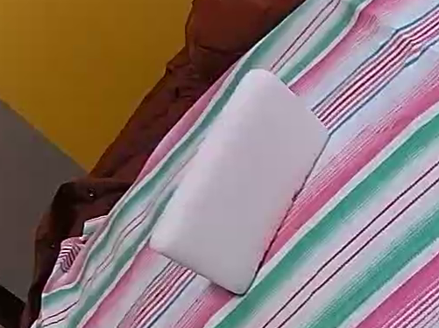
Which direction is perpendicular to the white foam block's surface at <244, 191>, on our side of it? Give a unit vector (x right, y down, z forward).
[0.51, 0.07, -0.86]

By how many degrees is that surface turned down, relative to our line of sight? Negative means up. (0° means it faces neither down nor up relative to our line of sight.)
8

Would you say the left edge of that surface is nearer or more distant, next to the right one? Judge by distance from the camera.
nearer

